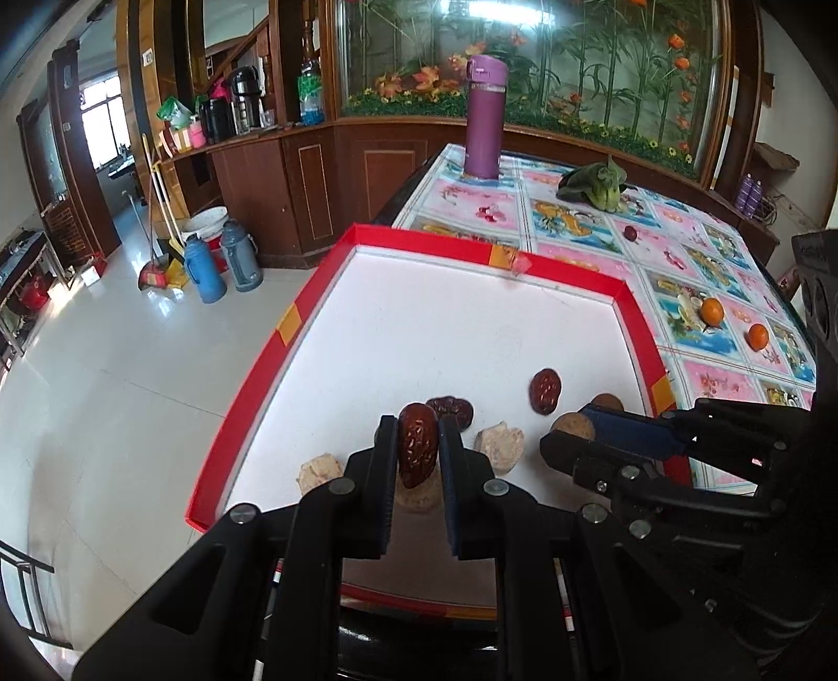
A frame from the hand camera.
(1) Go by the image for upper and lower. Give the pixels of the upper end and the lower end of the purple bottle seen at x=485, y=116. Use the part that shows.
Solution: x=487, y=55 and x=482, y=178
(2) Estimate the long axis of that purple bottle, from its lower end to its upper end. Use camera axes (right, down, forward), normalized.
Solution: x=-0.03, y=-0.68, z=-0.74
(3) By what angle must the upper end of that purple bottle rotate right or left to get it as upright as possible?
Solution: turn it right by 5 degrees
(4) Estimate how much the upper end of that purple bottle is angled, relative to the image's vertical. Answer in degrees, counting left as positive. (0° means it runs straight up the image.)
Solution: -2
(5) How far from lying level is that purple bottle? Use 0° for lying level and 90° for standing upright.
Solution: 85 degrees
